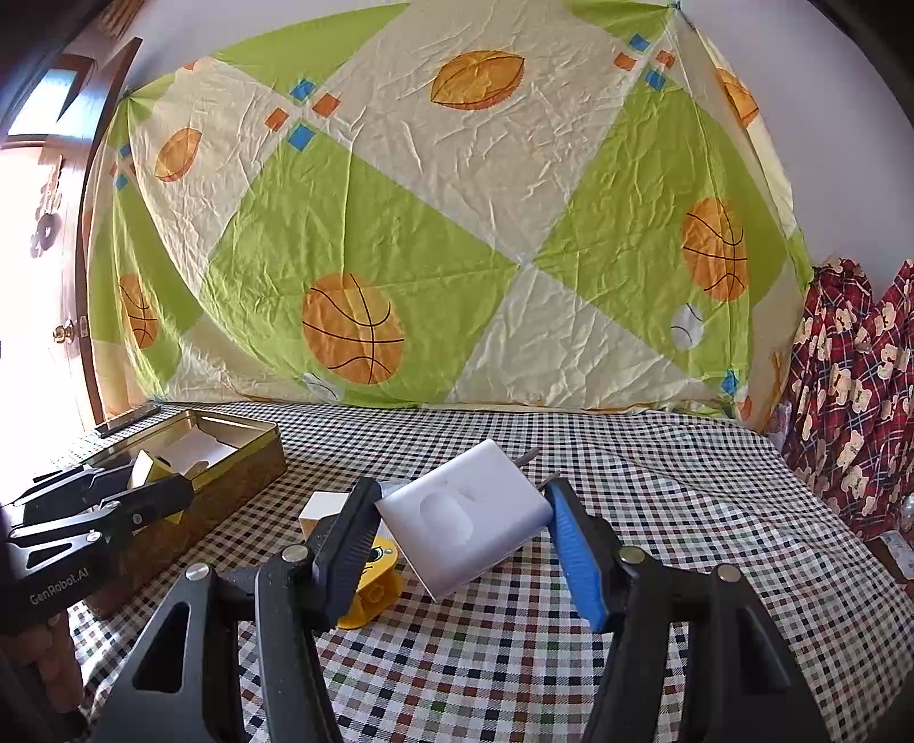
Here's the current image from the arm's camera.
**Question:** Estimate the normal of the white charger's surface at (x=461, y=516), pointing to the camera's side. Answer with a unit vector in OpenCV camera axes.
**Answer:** x=-0.01, y=-0.70, z=-0.72

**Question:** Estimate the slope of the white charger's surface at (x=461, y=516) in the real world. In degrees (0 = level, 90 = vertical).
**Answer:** 31°

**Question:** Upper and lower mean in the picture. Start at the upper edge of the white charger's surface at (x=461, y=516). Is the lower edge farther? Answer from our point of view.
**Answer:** no

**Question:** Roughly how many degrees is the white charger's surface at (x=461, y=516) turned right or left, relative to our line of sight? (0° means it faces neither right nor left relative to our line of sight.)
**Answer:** 0°

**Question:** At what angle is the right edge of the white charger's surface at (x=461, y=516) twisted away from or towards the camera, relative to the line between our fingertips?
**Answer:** 0°

